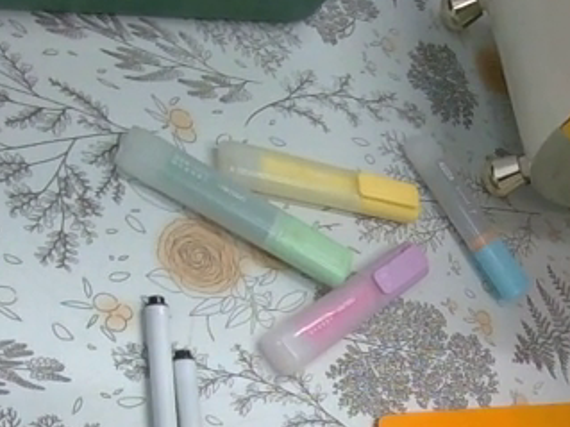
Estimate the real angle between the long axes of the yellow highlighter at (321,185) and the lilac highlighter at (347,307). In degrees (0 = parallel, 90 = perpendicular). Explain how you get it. Ends: left (215,161); right (420,207)
Axis, right to left (right, down, forward): [-0.93, -0.15, -0.33]
Other ends: right (425,254); left (268,361)
Other axis, left to right: [0.73, -0.41, 0.55]
Result: 37 deg
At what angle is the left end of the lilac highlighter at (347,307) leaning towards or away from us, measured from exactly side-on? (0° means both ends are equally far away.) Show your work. Ends: left (268,361); right (425,254)
Axis, right to left (right, down, forward): [-0.73, 0.41, -0.55]
Result: 34 deg towards us
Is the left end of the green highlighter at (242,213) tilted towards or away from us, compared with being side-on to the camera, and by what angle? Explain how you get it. Ends: left (119,143); right (350,274)
Axis, right to left (right, down, forward): [-0.87, -0.49, -0.12]
Result: 4 deg towards us
